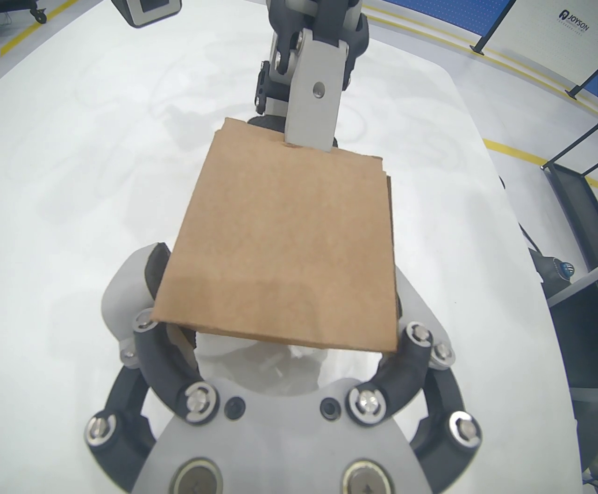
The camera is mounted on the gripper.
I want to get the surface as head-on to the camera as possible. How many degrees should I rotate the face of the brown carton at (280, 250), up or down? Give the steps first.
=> Normal (right, down, forward): [0.21, -0.38, -0.90]
Result: turn it 22° down
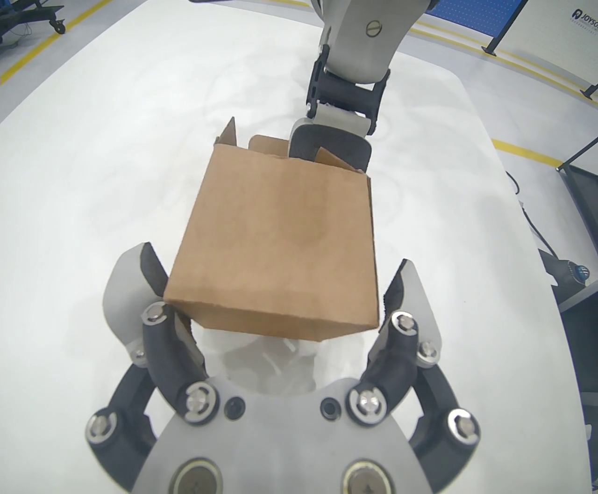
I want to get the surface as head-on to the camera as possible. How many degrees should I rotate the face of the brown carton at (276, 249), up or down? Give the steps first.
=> Normal (right, down, forward): [0.16, -0.50, -0.85]
Result: turn it 30° down
